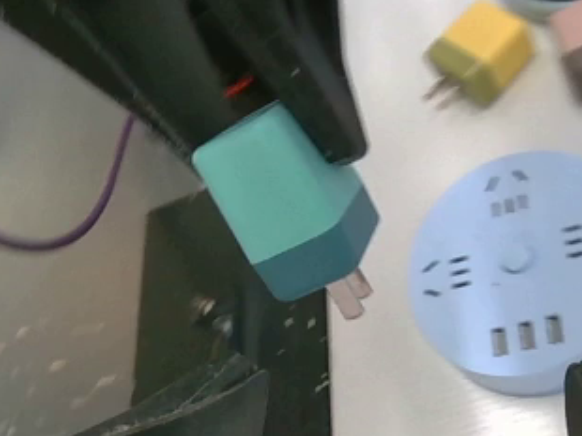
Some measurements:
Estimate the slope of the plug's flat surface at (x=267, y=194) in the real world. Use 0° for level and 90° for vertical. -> 47 deg
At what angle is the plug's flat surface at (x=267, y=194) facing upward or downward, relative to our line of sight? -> Downward by 12 deg
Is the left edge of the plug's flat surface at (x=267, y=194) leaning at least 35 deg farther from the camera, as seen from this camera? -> No
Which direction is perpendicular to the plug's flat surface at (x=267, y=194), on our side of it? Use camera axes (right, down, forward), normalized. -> [-0.23, 0.23, -0.94]
